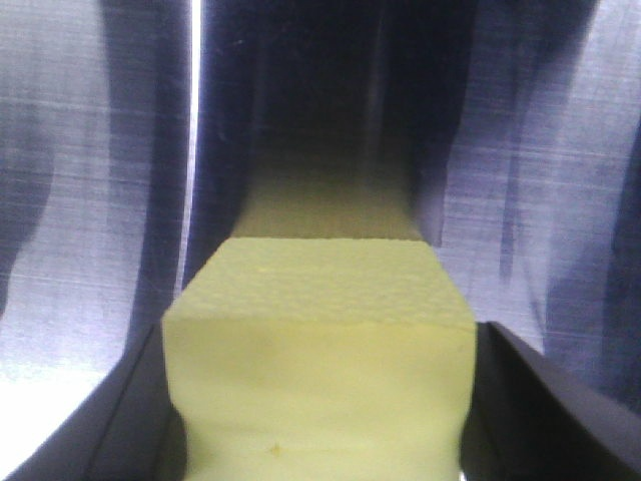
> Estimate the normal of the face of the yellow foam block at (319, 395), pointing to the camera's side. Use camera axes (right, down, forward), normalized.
[0.01, 0.25, -0.97]
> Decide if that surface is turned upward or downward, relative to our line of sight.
downward
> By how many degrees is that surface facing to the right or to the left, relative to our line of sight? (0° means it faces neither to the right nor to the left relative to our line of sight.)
1 degree to the right
